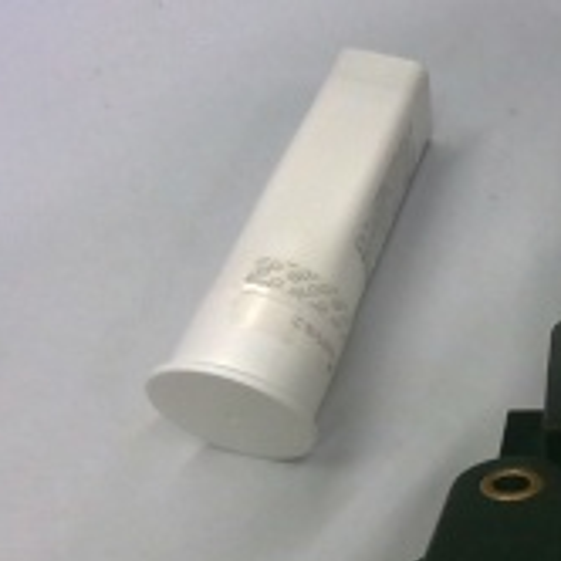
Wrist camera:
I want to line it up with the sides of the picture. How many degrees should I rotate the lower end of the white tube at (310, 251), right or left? turn it right by 26°
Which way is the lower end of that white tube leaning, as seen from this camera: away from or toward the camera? toward the camera
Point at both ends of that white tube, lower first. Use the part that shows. (217, 446) and (405, 54)
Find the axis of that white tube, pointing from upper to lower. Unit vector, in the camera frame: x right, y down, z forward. [-0.36, 0.73, -0.58]
